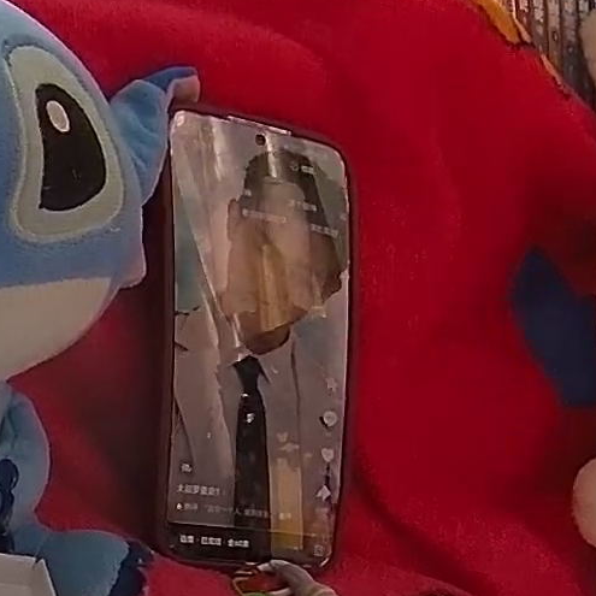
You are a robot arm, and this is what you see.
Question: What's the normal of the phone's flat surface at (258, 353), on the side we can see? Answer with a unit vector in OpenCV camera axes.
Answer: [0.49, -0.05, -0.87]

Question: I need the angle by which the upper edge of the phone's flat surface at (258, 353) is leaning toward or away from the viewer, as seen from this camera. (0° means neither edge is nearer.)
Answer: 0°.

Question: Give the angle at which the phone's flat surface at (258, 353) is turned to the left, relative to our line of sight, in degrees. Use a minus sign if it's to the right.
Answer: -27

